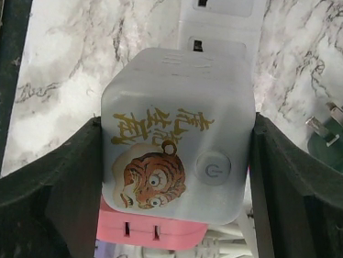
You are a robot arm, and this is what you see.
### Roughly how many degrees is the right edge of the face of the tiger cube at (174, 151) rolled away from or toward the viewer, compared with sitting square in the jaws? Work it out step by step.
Normal (right, down, forward): (-0.13, 0.43, -0.90)
Line between the fingertips: (1.00, -0.01, -0.09)
Result: Toward by 3°

